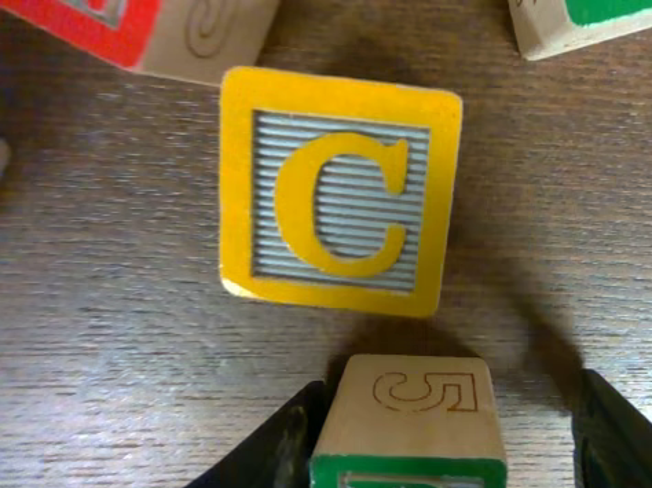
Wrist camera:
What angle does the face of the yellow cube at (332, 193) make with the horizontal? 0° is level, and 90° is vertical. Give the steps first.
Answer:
Normal (right, down, forward): (-0.23, 0.25, -0.94)
Up: (-0.23, 0.23, -0.94)
Result: 1°
